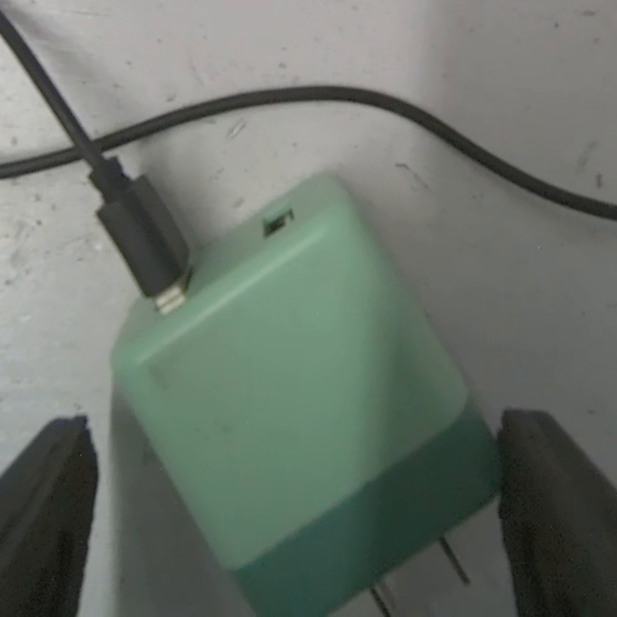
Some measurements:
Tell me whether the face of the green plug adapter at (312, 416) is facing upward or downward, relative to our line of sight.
Down.
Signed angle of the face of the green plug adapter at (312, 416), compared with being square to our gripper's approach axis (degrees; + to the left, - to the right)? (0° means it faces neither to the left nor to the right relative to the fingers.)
-1
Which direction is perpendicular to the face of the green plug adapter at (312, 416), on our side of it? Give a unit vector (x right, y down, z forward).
(0.12, 0.33, -0.94)
